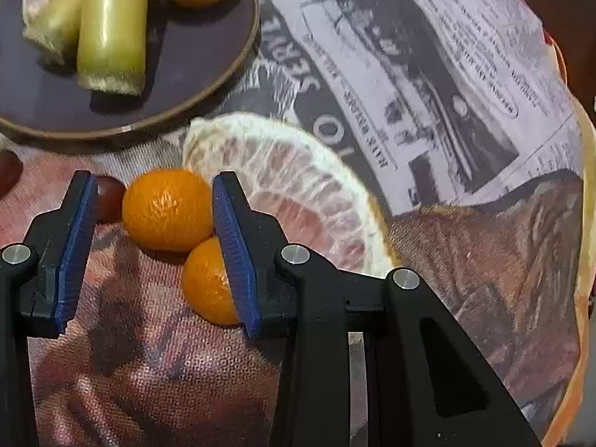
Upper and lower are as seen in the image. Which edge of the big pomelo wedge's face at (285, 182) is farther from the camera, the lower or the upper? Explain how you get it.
Normal (right, down, forward): [-0.10, -0.16, -0.98]
Result: upper

